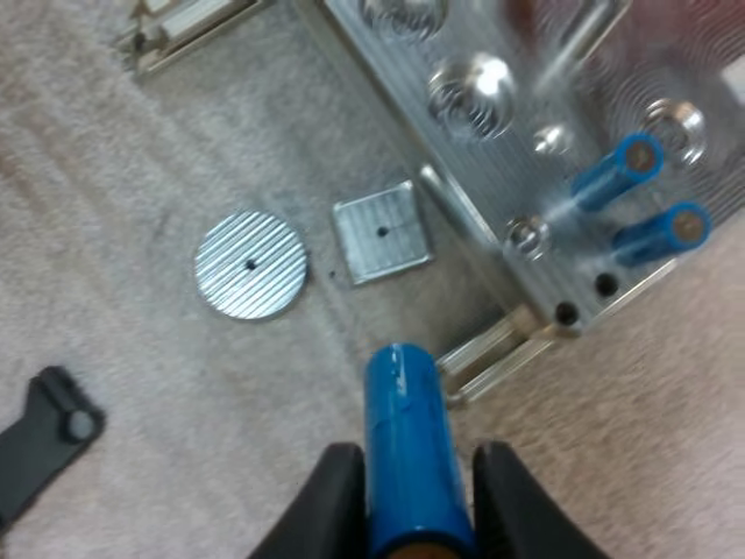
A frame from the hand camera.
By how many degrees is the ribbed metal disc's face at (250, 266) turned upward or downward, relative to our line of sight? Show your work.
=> Normal (right, down, forward): [0.07, -0.15, -0.99]
Result: 10 deg upward.
